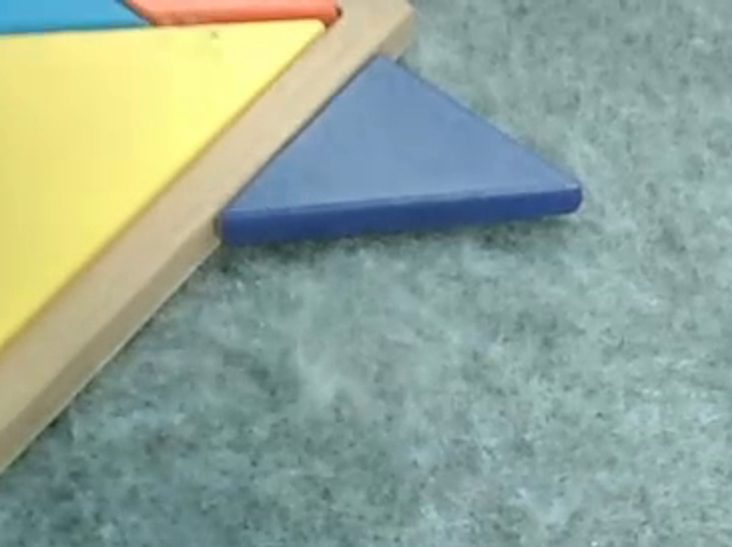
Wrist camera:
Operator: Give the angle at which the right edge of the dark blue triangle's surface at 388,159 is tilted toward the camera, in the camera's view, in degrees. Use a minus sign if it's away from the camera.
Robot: -4
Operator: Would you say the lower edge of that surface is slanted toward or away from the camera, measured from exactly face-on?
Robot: toward the camera
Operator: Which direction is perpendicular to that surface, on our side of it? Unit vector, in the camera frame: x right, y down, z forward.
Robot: x=0.03, y=-0.53, z=-0.85
